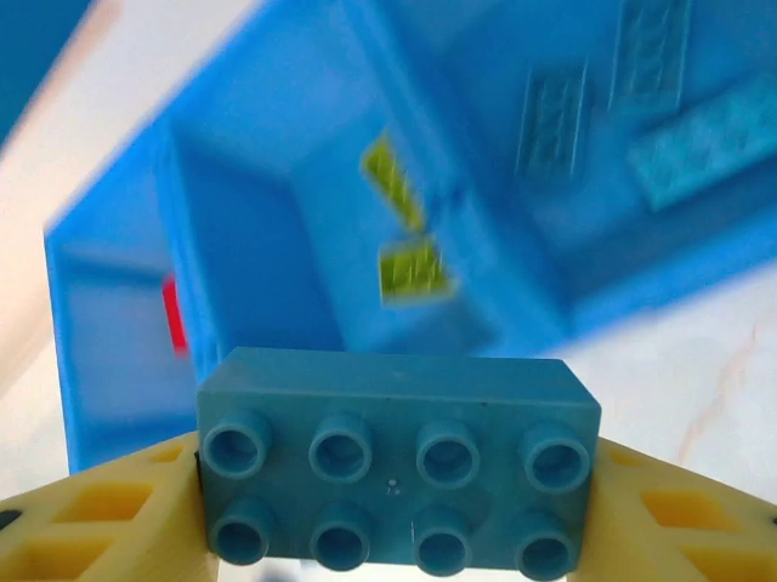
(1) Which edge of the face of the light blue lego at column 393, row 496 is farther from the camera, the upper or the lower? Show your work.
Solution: Normal (right, down, forward): x=-0.04, y=0.25, z=-0.97
Result: Lower.
